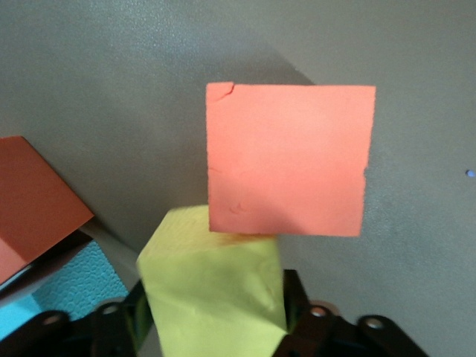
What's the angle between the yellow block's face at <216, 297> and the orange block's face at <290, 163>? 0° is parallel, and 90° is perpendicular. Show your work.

Normal (right, down, forward): x=-0.03, y=0.22, z=-0.97
Other normal: x=-0.02, y=0.23, z=-0.97
Result: 1 degree

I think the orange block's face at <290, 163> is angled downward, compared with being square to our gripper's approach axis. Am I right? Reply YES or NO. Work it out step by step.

Normal (right, down, forward): x=-0.02, y=0.23, z=-0.97
Fingers: x=0.01, y=-0.08, z=1.00
Result: YES

